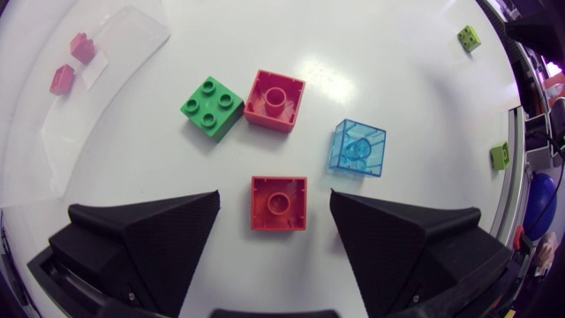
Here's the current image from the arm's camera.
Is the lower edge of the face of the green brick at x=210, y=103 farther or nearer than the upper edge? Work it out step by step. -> Normal (right, down, forward): (0.08, -0.08, -0.99)
Result: nearer
